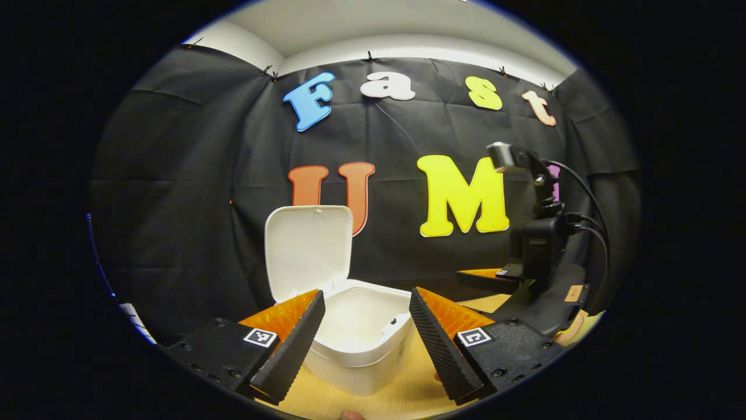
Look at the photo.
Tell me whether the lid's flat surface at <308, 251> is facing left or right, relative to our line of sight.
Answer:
right
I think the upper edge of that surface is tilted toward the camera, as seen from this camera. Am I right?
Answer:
yes
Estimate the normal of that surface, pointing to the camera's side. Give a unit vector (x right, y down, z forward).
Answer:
(0.84, 0.12, -0.53)
